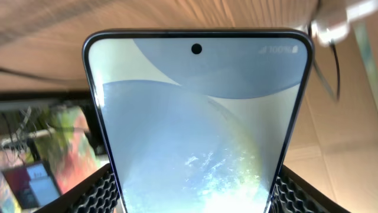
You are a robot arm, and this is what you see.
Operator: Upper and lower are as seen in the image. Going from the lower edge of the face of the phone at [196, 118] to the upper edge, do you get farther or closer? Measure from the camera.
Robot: Closer
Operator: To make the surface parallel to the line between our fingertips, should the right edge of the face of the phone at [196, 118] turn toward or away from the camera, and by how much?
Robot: Turn it away from the camera by 1 deg
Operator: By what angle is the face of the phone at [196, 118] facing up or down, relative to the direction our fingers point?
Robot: 0 deg
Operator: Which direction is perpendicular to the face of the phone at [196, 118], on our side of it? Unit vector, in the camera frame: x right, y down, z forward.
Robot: x=-0.02, y=0.44, z=-0.90
